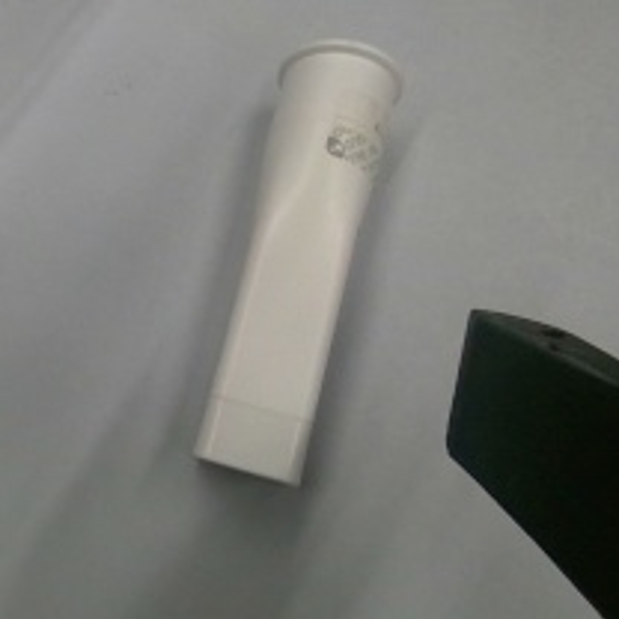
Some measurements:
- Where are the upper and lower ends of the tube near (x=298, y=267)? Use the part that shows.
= (x=350, y=41) and (x=249, y=472)
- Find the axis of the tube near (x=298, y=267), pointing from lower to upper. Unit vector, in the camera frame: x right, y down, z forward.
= (0.21, -0.96, 0.20)
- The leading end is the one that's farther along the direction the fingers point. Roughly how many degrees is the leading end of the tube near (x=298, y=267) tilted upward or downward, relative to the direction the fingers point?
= up by 66 deg
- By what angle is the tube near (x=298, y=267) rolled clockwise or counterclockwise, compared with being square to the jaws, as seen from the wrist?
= CW by 16 deg
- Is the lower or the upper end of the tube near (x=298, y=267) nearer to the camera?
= lower
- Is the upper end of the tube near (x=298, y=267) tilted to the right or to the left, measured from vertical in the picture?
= right
